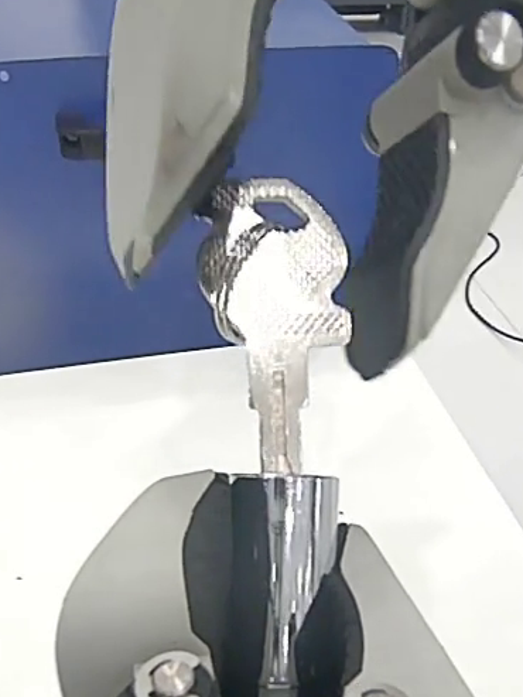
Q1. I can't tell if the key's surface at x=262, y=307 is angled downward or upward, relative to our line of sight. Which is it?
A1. upward

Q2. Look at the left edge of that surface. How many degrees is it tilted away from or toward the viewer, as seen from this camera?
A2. toward the viewer by 2°

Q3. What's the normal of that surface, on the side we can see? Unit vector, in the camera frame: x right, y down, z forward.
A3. x=0.03, y=-0.10, z=-0.99

